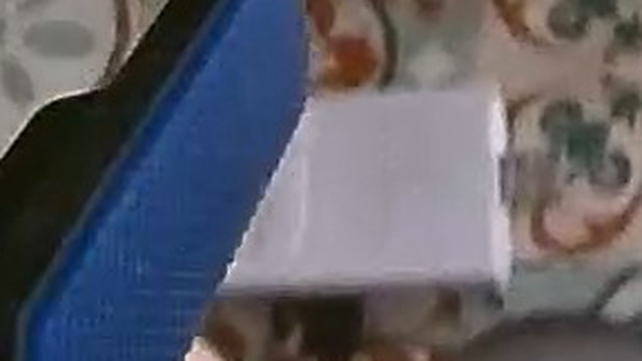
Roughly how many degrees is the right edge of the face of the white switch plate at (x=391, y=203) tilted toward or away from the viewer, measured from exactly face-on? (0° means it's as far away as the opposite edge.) Toward the viewer by 16 degrees.
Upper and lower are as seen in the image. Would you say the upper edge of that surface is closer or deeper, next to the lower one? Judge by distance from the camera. Deeper.
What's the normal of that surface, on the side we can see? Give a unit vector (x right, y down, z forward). (-0.29, -0.39, -0.87)
